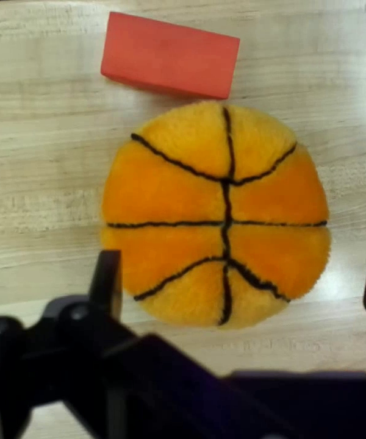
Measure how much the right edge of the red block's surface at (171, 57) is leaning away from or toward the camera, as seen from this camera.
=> 4° away.
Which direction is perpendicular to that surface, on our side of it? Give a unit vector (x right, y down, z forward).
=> (0.10, 0.20, -0.98)
